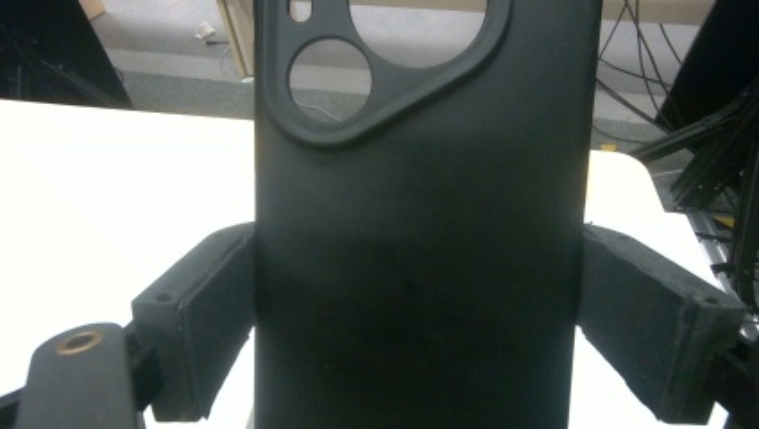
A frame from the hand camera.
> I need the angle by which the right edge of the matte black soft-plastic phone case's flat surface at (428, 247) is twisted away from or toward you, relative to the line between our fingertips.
1° toward
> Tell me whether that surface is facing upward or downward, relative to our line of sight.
down
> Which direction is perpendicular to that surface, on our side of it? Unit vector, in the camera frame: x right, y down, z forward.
x=-0.01, y=0.13, z=-0.99
